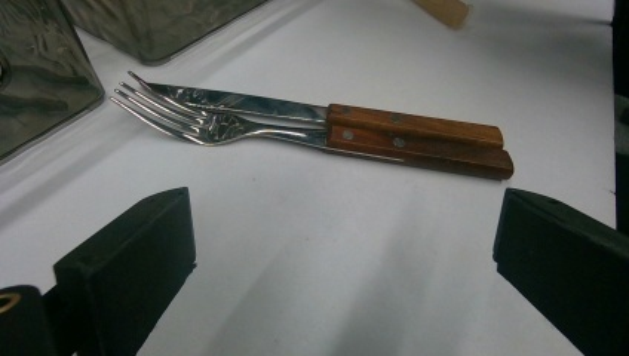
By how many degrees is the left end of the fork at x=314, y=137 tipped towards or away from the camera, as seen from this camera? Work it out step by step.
Ends: left x=109, y=110; right x=514, y=165
Axis, right to left (right, down, forward): [-0.99, -0.14, 0.03]
Result: 4° away from the camera
